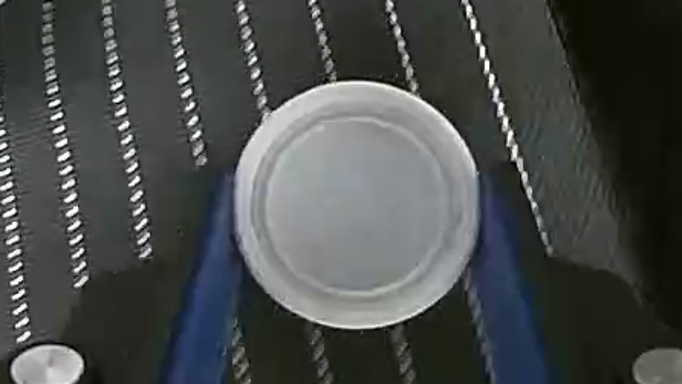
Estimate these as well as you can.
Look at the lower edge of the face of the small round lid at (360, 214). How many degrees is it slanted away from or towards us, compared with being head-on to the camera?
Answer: away from us by 5 deg
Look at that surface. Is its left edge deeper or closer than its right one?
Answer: deeper
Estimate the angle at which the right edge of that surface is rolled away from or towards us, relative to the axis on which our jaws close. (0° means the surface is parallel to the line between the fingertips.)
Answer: towards us by 12 deg
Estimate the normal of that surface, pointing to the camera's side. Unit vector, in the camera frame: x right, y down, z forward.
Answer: x=-0.21, y=0.07, z=-0.98
